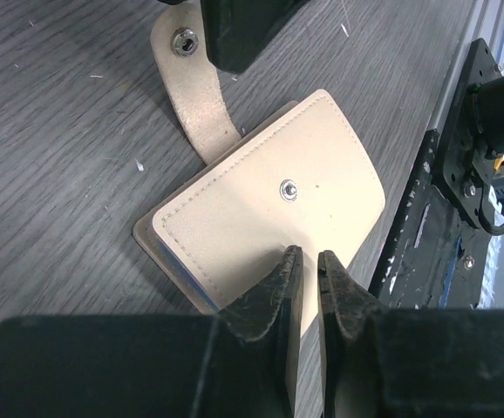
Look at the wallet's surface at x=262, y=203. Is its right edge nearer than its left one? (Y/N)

N

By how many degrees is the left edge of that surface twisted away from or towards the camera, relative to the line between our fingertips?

Towards by 41 deg

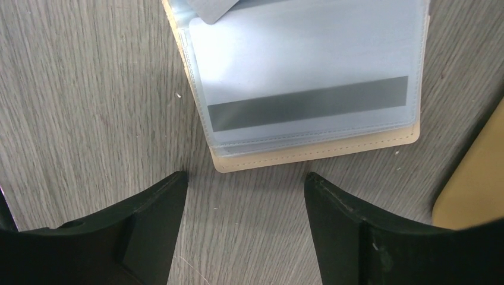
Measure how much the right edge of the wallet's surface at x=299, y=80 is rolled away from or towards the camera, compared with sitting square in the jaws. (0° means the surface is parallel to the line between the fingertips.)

Towards by 3 deg

